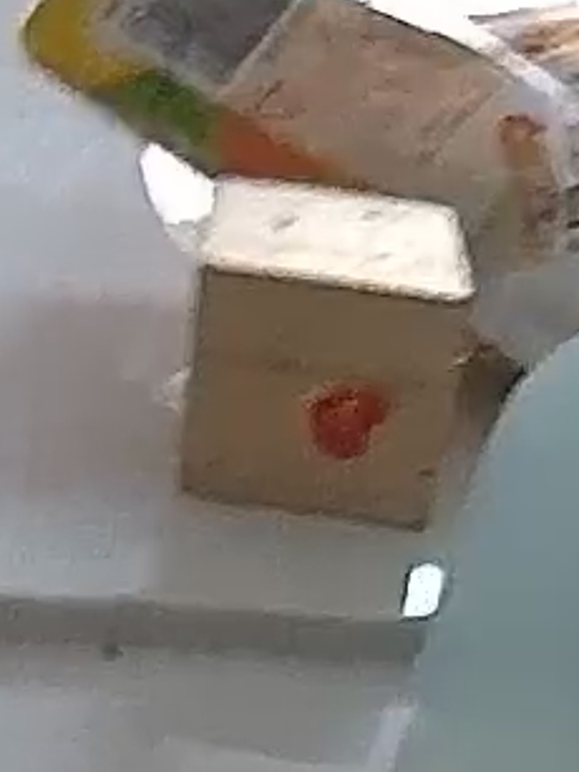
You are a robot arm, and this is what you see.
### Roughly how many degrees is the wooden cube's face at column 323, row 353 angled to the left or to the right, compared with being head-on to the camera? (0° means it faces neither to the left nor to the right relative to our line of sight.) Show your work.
Normal (right, down, forward): x=0.01, y=0.41, z=-0.91
Result: Right by 2 deg.

